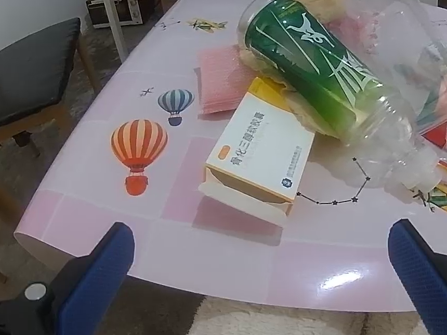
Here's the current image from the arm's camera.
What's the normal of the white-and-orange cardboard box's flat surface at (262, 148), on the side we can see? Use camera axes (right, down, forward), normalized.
x=0.20, y=-0.53, z=-0.82

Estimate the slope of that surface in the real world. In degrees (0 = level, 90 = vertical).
18 degrees.

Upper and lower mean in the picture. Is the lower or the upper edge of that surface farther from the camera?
The upper edge.

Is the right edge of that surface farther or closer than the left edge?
Farther.

